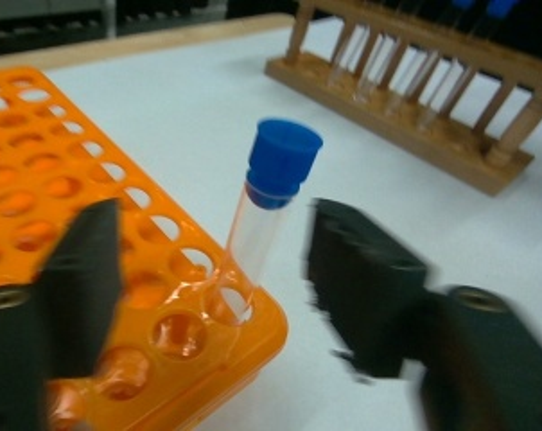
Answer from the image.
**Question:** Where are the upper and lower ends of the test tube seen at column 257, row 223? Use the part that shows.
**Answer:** column 296, row 123 and column 218, row 320

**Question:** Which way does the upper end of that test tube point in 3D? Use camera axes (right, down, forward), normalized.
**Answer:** x=0.29, y=-0.71, z=-0.65

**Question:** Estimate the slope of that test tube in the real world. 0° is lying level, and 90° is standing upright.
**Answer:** 88°

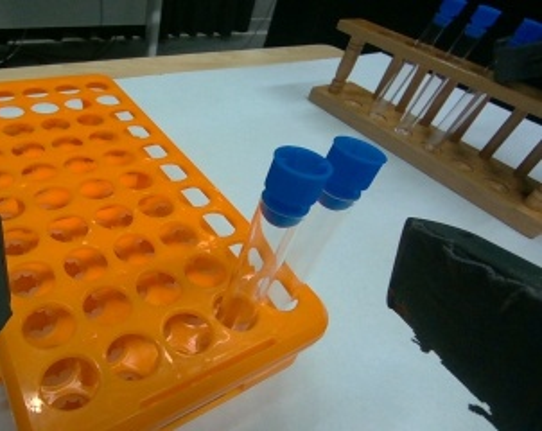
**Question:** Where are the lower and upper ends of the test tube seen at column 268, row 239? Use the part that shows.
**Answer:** column 228, row 326 and column 309, row 150

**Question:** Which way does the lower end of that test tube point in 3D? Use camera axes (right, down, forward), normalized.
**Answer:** x=-0.27, y=0.64, z=0.72

